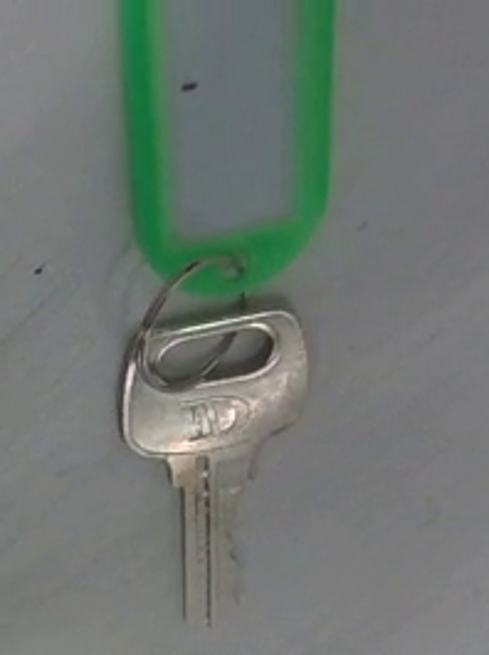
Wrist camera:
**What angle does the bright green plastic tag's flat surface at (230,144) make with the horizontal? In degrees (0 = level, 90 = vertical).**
2°

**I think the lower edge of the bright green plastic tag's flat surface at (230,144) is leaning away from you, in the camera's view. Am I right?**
Yes

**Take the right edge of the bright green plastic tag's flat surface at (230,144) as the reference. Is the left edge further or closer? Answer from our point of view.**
Closer

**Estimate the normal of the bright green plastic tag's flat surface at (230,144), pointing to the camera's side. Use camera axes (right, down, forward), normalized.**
[0.39, 0.34, -0.85]

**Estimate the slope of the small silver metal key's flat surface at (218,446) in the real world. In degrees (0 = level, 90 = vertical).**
2°

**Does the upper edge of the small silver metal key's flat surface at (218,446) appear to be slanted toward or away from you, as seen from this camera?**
Toward

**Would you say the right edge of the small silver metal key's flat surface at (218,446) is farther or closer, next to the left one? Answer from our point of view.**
Farther

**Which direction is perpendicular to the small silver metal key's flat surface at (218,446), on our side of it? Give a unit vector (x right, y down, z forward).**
[0.39, 0.39, -0.83]

